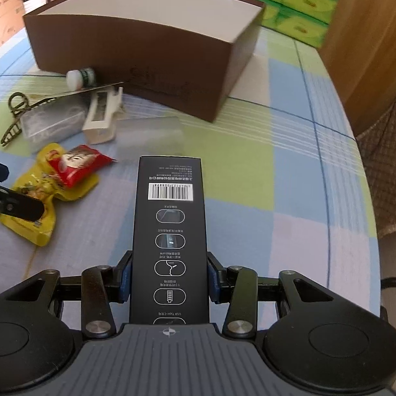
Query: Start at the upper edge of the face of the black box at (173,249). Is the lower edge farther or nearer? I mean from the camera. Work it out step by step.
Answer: Normal (right, down, forward): (0.14, -0.50, -0.85)
Result: nearer
